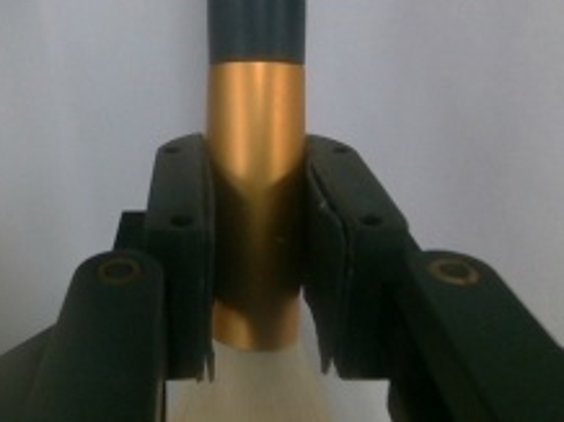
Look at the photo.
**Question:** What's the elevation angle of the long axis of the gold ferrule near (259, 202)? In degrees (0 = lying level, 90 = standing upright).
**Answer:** 16°.

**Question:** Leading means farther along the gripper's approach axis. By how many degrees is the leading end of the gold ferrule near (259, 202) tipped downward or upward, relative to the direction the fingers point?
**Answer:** 75° up.

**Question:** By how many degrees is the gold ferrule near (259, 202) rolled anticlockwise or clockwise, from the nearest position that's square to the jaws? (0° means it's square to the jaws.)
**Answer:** 0°.

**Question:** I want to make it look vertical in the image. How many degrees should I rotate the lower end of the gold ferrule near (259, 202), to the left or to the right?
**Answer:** Turn it 1° right.

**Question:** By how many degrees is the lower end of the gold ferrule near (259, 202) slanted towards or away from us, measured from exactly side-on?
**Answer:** 9° away.

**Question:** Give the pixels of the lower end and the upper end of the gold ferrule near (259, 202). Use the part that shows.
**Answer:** (257, 348) and (260, 62)

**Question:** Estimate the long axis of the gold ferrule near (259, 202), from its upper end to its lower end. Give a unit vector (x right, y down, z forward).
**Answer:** (-0.02, 0.99, 0.16)

